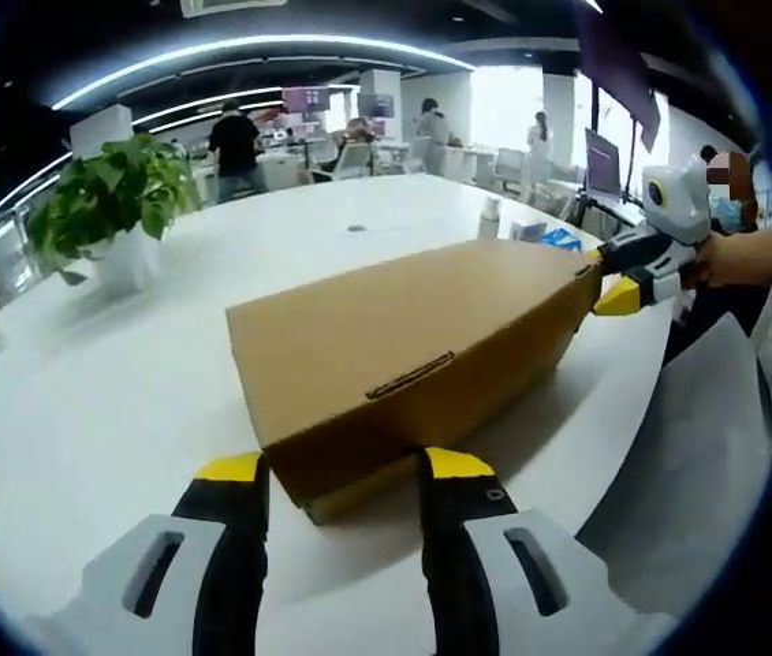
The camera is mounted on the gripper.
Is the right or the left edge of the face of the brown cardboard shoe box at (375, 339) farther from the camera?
left

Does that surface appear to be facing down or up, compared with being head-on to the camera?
up

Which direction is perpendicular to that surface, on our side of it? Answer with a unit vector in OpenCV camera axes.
[-0.08, -0.86, -0.50]

